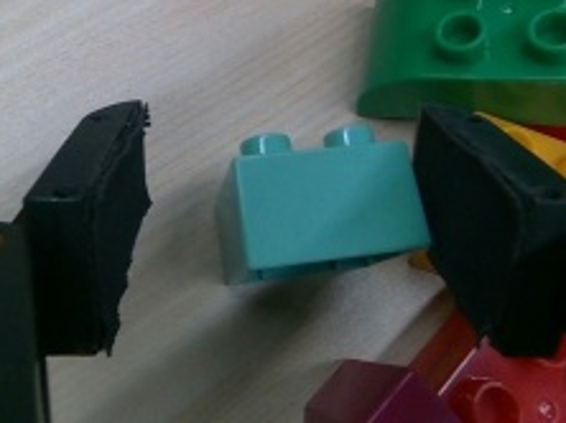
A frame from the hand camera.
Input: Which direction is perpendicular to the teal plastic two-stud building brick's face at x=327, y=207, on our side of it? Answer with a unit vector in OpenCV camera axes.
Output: x=0.22, y=-0.22, z=-0.95
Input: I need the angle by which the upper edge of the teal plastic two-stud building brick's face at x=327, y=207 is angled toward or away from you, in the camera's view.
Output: Away by 14°.
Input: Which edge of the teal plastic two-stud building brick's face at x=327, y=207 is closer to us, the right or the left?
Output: Left.
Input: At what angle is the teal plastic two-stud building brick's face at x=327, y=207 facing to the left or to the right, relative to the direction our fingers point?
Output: Right by 10°.
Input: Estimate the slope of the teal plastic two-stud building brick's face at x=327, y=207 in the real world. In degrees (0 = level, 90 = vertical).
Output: 2°.
